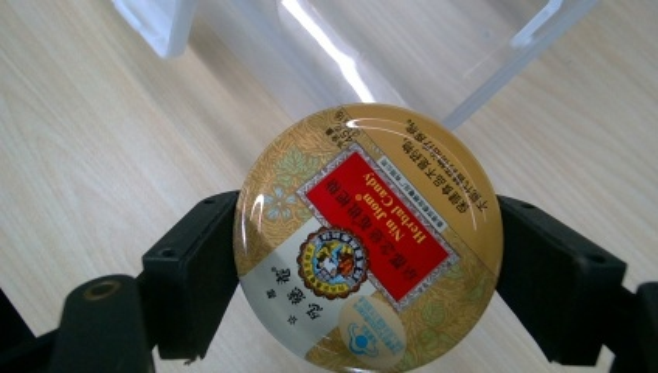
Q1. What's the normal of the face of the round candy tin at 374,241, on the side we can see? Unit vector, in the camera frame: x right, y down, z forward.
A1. (-0.02, -0.05, -1.00)

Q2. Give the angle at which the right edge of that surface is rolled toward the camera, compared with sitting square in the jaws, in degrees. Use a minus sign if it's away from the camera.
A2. 2

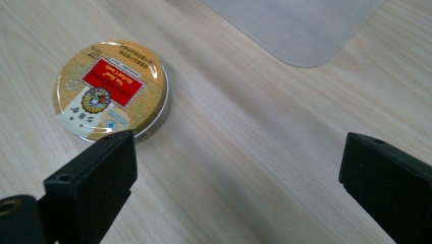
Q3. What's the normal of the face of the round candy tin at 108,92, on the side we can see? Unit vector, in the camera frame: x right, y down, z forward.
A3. (-0.03, -0.32, -0.95)

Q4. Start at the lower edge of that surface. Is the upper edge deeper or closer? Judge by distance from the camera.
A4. deeper

